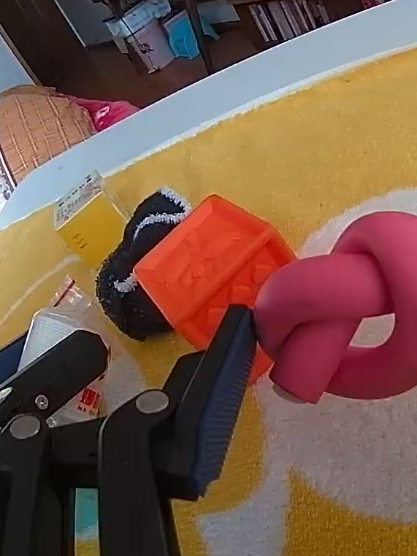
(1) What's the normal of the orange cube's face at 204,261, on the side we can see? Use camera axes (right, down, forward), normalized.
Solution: x=-0.55, y=-0.59, z=-0.60
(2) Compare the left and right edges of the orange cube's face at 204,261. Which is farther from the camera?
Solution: Left
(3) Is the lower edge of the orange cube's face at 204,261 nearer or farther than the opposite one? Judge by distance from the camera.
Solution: Nearer
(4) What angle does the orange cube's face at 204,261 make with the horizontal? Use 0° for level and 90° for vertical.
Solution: 0 deg
